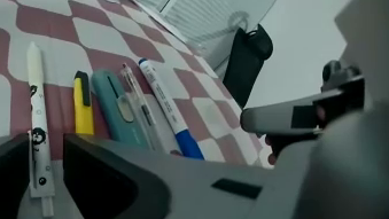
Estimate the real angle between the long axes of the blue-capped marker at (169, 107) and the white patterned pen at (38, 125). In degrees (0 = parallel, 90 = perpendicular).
3 deg
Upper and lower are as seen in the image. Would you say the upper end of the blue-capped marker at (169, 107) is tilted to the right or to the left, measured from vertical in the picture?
to the left
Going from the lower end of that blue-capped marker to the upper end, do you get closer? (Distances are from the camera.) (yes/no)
no
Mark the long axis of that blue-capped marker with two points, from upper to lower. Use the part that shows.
(141, 59) and (195, 162)
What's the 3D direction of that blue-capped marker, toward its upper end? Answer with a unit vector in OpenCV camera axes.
[-0.49, -0.85, 0.20]
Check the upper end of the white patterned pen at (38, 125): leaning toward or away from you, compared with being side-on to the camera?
away from me
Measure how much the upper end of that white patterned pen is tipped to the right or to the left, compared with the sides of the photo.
4 deg to the left
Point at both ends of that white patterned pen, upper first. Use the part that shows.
(34, 42) and (45, 217)
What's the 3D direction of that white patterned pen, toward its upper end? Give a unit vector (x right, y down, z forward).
[-0.51, -0.83, 0.24]
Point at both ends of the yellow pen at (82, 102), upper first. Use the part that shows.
(79, 71) and (85, 135)
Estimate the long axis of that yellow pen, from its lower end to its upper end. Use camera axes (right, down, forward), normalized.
[-0.37, -0.89, 0.27]
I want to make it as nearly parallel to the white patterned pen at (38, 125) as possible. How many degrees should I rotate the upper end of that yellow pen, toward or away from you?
turn it 3 deg away from me
